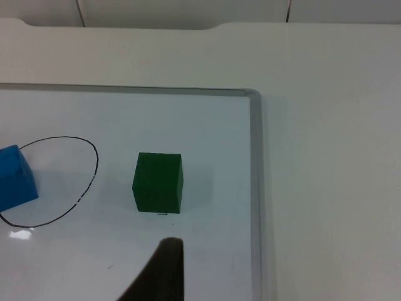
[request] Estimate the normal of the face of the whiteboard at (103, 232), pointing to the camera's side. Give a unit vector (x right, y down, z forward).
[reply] x=-0.03, y=-0.68, z=-0.74
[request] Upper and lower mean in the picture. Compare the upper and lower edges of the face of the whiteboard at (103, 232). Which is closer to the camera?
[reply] lower
